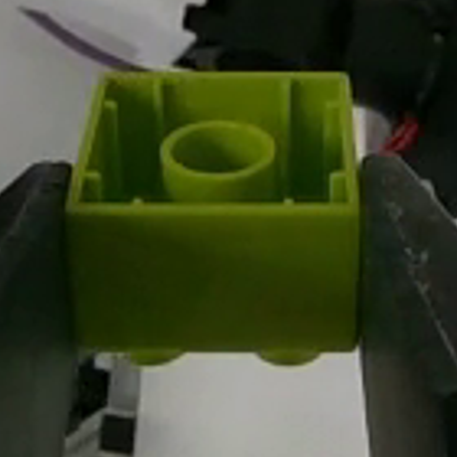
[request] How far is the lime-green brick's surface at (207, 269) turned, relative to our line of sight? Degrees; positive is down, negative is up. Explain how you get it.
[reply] Normal (right, down, forward): x=-0.03, y=0.45, z=-0.89
Result: 29
